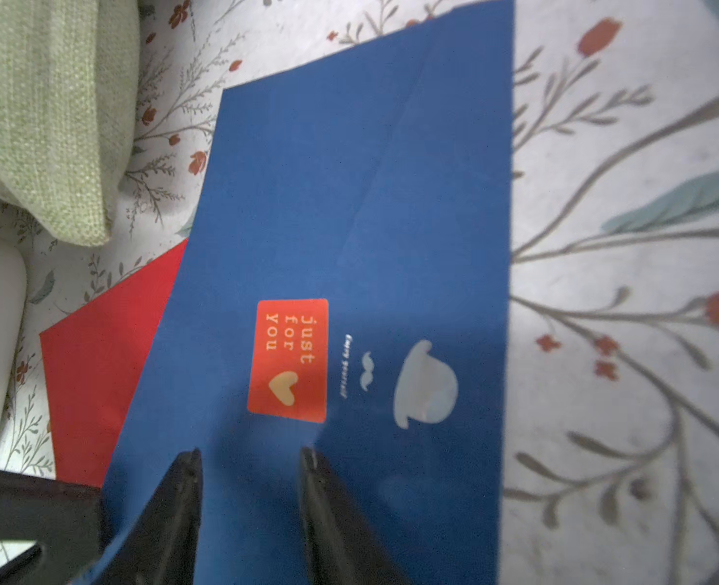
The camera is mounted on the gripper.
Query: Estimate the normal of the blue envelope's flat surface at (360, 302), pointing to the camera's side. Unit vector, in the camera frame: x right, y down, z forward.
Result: (-0.19, -0.22, -0.96)
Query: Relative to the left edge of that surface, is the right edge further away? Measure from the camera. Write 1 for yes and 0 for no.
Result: 0
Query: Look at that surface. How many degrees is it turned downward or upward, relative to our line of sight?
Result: 11° upward
